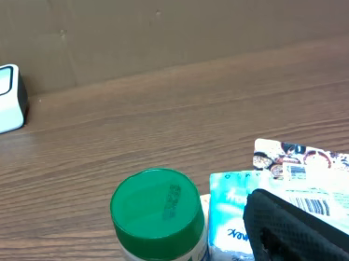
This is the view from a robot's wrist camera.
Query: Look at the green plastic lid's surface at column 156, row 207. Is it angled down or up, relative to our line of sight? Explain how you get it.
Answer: Normal (right, down, forward): x=-0.11, y=-0.78, z=-0.62
Result: up
